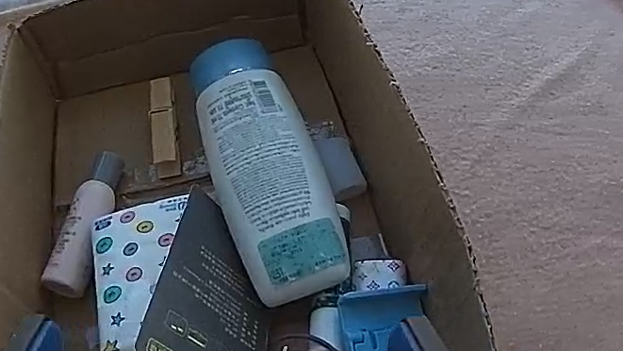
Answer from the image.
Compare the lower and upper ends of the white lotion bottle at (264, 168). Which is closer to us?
The lower end.
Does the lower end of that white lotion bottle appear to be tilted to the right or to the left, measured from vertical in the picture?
To the right.
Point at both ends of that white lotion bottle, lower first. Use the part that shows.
(305, 296) and (222, 41)
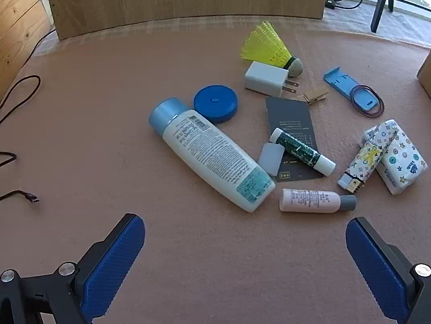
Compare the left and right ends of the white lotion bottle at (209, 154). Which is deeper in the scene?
The left end.
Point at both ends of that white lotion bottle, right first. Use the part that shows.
(263, 202) and (157, 105)
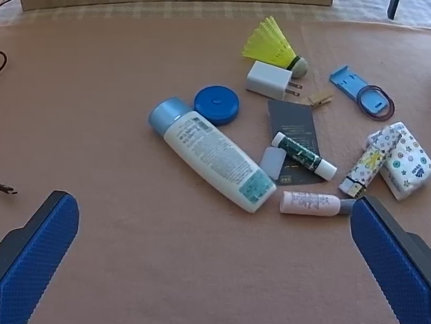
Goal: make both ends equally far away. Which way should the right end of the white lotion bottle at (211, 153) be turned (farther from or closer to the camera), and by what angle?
Turn it 20 degrees farther from the camera.
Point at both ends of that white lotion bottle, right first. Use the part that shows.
(265, 202) and (158, 104)
